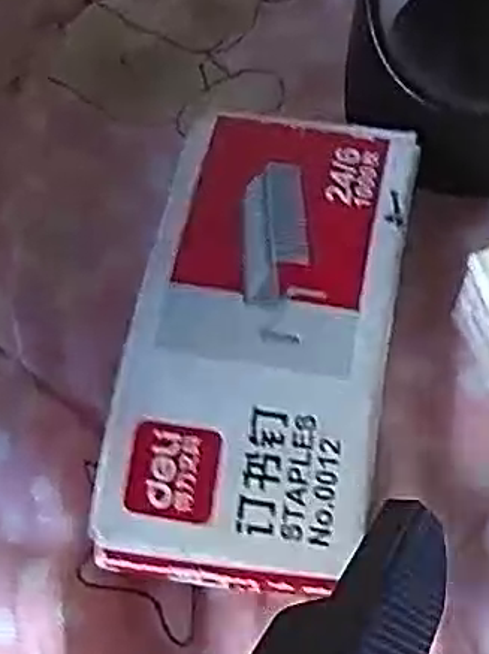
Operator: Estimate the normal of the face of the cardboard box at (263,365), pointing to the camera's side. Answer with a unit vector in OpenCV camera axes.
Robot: [-0.13, -0.40, -0.91]
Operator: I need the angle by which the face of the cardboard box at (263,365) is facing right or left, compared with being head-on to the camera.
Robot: left by 7°
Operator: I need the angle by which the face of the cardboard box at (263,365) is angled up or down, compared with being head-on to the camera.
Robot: up by 21°
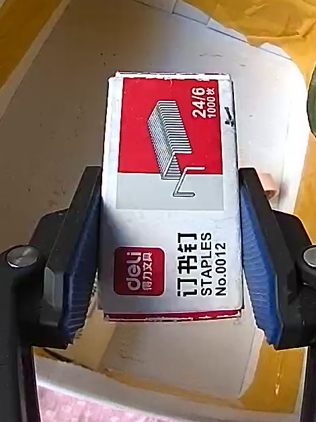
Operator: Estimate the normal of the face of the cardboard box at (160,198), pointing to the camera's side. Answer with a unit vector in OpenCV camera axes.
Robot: [0.02, -0.16, -0.99]
